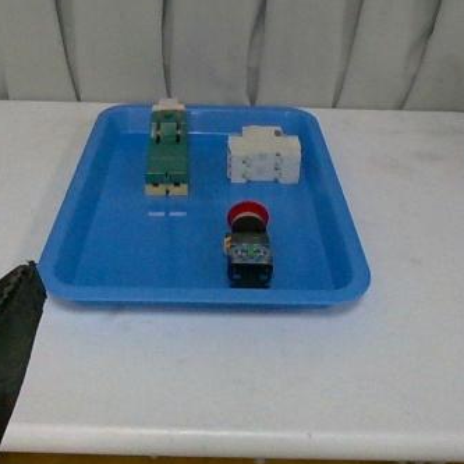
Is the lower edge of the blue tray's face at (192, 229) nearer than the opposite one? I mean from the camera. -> yes
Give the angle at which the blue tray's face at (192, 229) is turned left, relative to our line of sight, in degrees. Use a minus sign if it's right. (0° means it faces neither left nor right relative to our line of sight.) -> 0
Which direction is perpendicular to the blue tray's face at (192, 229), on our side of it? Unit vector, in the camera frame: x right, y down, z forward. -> [0.04, -0.78, -0.63]
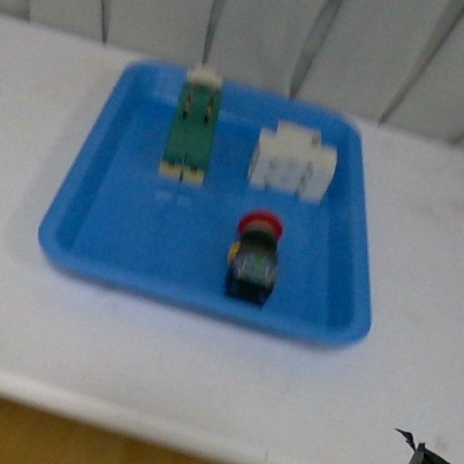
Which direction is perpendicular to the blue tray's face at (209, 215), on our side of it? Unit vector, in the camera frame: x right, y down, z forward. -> [0.28, -0.71, -0.64]
